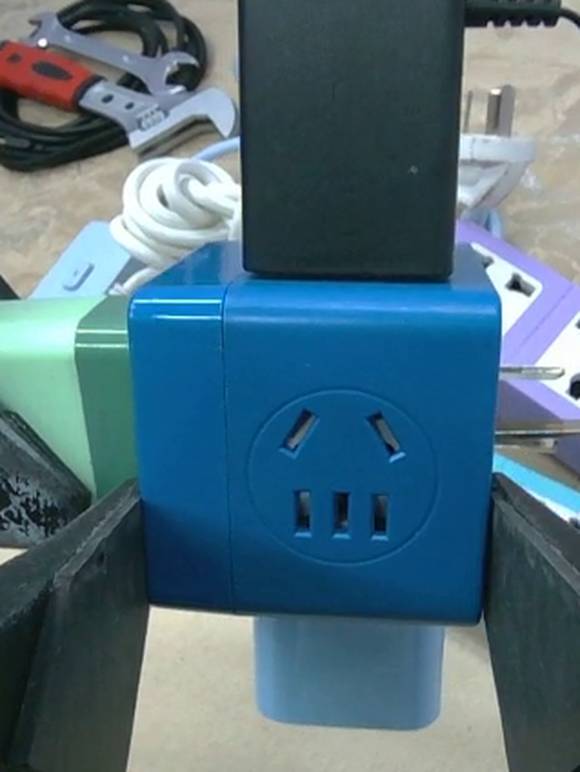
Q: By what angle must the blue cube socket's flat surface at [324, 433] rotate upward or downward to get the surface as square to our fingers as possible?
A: Turn it 36 deg down
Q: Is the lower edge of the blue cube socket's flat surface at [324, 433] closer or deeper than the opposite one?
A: Deeper
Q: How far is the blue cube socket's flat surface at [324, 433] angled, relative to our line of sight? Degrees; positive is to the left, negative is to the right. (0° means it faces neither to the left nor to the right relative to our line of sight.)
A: 4
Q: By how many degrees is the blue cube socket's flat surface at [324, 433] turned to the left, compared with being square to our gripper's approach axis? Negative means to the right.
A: 5
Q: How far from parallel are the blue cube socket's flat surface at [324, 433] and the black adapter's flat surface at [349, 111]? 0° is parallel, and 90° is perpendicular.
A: 2 deg
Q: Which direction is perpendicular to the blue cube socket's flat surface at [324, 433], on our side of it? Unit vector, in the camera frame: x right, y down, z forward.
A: x=-0.11, y=0.22, z=-0.97
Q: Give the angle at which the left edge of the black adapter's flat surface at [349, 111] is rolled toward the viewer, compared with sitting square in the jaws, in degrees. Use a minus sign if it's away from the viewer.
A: -3
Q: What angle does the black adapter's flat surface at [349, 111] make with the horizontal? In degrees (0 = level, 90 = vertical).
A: 49 deg
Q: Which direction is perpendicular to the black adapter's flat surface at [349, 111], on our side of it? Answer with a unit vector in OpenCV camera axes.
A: x=-0.10, y=0.25, z=-0.96
